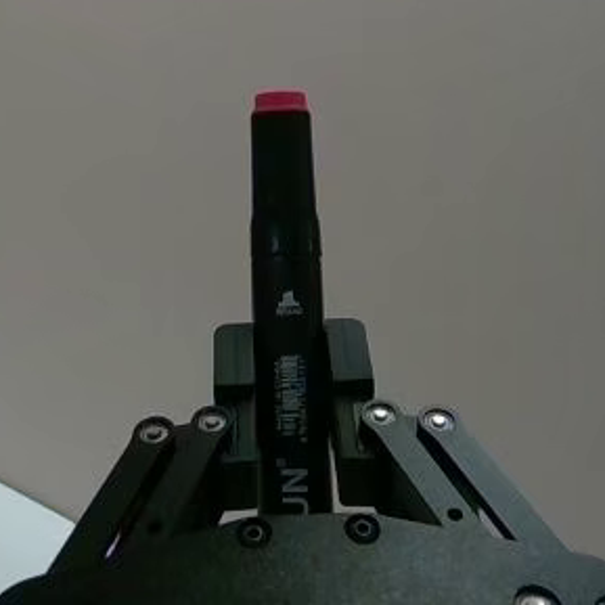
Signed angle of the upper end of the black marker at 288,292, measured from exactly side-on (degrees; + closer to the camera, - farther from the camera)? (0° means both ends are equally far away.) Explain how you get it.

Ends: upper 278,92; lower 298,512
Axis, lower to upper (right, down, forward): (-0.05, -0.99, 0.15)
Result: -10

